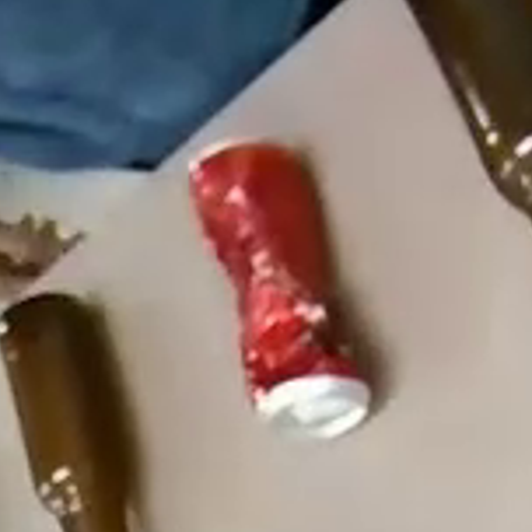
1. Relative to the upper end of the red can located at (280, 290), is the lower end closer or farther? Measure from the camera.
closer
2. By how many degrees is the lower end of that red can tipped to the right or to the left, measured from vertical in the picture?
to the right by 13°
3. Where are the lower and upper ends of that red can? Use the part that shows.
(313, 440) and (241, 141)
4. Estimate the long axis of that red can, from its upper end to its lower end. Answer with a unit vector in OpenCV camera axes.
[0.20, 0.91, -0.37]
